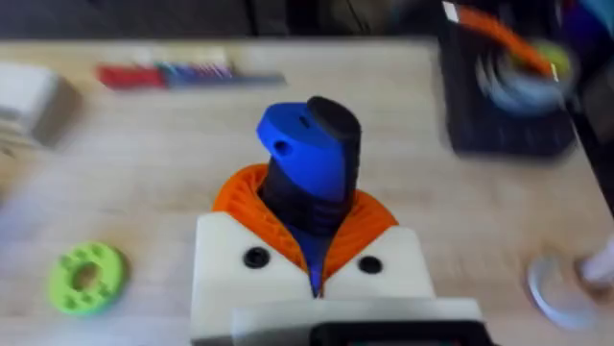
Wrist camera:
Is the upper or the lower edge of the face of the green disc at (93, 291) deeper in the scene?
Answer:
The upper edge
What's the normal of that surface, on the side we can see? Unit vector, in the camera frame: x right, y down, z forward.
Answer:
x=0.02, y=-0.44, z=-0.90
